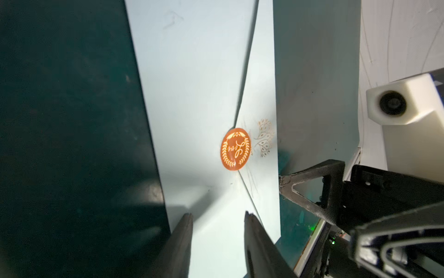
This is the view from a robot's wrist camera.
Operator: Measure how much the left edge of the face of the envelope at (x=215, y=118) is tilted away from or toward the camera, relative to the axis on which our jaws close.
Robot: 39 degrees toward the camera.
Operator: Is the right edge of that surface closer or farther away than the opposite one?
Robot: Farther away.
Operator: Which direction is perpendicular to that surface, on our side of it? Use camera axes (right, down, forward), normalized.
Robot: x=0.64, y=0.12, z=-0.76
